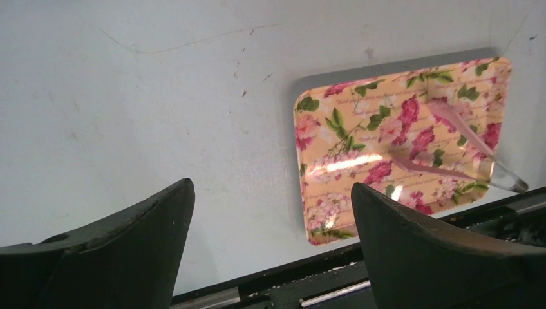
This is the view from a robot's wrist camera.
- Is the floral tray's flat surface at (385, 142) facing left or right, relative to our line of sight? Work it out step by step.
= Normal (right, down, forward): [0.22, 0.33, -0.92]
Result: right
